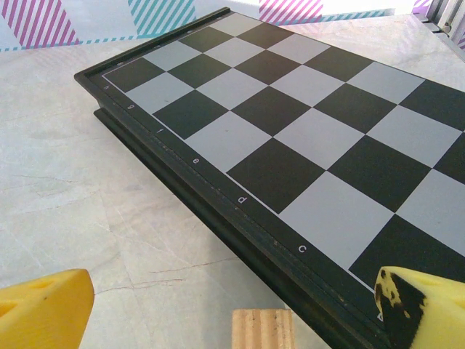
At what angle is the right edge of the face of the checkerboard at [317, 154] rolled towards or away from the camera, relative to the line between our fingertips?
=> 3 degrees towards
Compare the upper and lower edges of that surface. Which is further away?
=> upper
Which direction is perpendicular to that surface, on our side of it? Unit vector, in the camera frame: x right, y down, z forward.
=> (-0.07, -0.64, -0.77)
